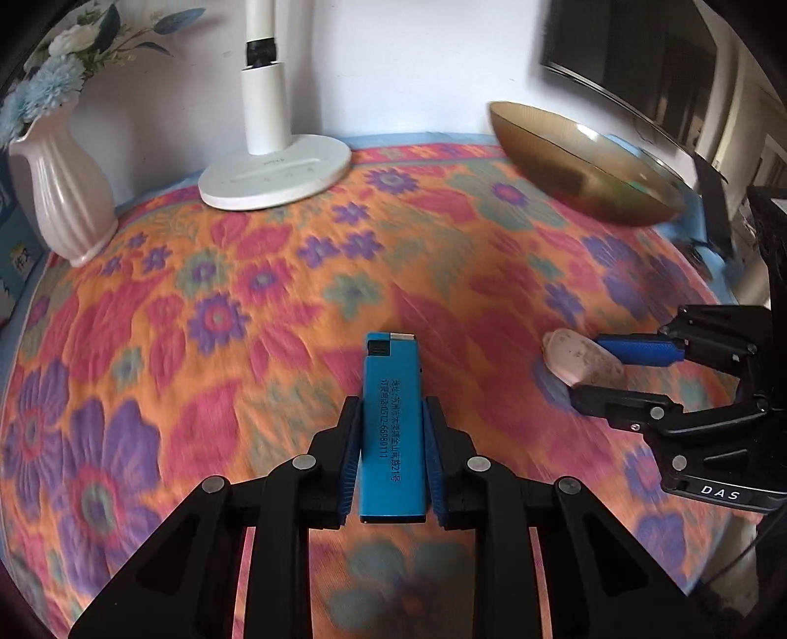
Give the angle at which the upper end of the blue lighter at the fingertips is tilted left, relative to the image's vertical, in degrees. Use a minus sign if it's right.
-1

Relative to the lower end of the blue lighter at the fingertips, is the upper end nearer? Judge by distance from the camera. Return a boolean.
false

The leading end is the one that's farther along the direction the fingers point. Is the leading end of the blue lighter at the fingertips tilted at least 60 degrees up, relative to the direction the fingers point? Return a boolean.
false

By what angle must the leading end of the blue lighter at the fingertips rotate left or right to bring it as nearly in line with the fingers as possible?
turn it left by 1 degree

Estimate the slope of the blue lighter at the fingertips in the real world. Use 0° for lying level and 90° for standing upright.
3 degrees

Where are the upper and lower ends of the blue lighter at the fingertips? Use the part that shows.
x=394, y=332 and x=392, y=523

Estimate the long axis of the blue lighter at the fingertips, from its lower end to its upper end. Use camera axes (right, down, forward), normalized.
(0.01, -0.76, 0.65)

